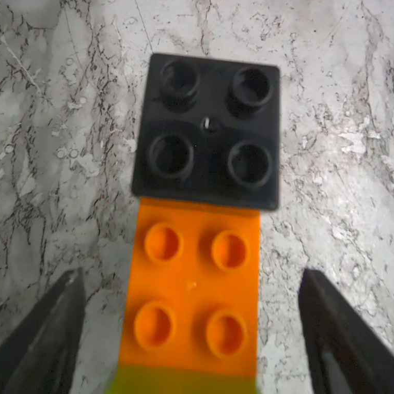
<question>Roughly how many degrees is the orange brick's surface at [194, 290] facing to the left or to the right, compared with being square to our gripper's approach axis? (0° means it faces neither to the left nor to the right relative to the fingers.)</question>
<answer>2° to the right</answer>
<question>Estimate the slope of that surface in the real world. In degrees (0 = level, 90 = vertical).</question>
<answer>4°</answer>
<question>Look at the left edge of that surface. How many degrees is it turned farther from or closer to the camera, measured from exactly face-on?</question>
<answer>3° closer to the camera</answer>
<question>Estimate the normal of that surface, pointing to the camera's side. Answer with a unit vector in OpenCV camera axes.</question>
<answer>(0.05, -0.02, -1.00)</answer>
